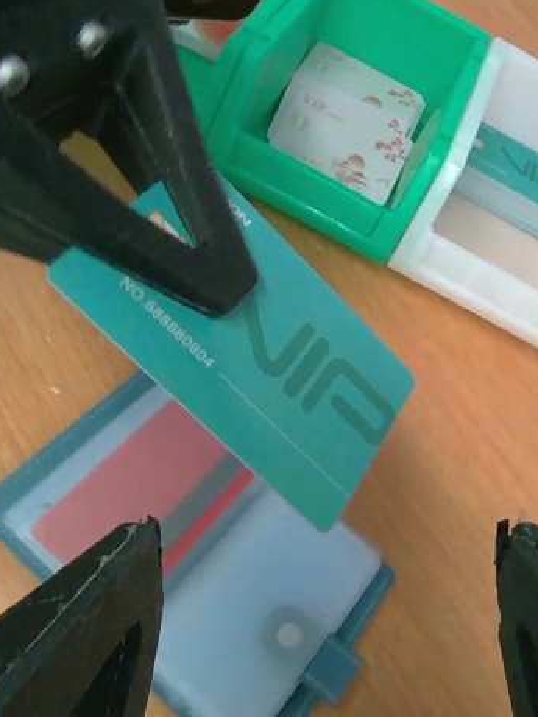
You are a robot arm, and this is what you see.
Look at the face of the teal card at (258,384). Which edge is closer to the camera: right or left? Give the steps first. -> Normal (right, down, forward): [0.45, -0.25, -0.86]
Result: Left.
